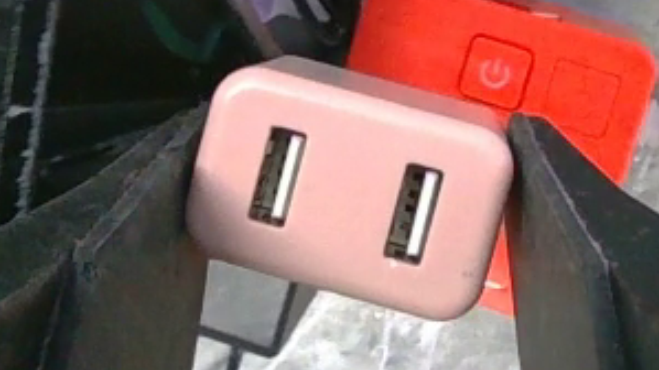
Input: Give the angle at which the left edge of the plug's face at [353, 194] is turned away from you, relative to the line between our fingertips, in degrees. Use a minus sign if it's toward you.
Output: 2
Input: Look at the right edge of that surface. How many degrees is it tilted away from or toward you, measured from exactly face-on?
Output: toward me by 6°
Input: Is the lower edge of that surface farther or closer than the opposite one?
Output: farther
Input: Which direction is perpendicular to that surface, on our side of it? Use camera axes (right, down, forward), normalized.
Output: (-0.13, 0.15, -0.98)
